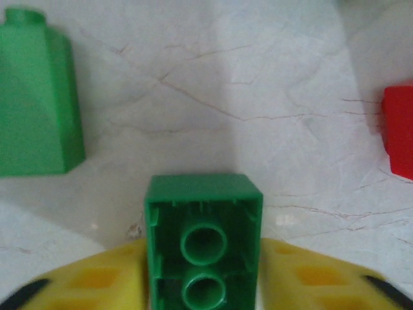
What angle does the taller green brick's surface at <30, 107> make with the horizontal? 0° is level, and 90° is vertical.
2 degrees
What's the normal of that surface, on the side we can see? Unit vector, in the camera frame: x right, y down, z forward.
x=0.12, y=0.19, z=-0.97
